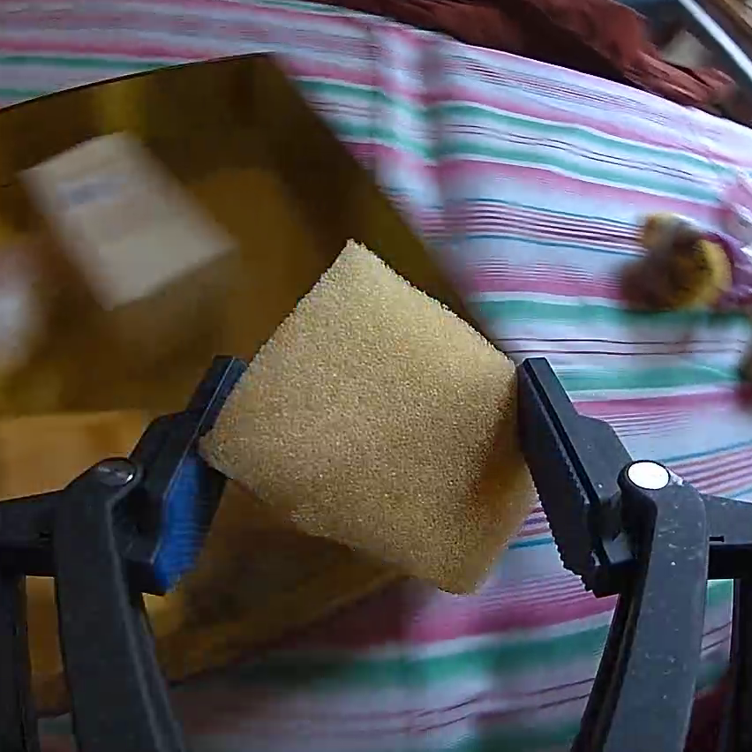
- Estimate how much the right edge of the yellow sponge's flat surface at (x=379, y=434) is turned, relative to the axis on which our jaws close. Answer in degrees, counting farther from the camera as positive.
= 15
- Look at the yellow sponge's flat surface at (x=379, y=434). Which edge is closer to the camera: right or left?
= Left
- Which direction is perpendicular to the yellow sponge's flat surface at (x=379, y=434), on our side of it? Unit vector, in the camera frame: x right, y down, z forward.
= x=0.27, y=-0.22, z=-0.94
